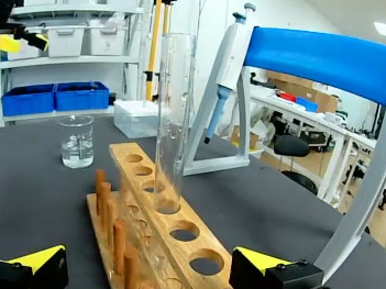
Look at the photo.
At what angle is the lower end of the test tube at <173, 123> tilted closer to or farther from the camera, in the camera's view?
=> farther from the camera by 18°
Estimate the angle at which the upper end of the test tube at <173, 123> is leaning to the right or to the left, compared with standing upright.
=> 0°
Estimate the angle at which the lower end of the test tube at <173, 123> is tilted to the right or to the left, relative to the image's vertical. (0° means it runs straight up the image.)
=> to the left by 6°
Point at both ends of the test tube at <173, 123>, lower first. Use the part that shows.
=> <163, 213> and <181, 33>
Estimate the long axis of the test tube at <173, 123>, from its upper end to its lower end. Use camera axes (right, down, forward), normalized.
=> x=-0.14, y=0.93, z=0.34
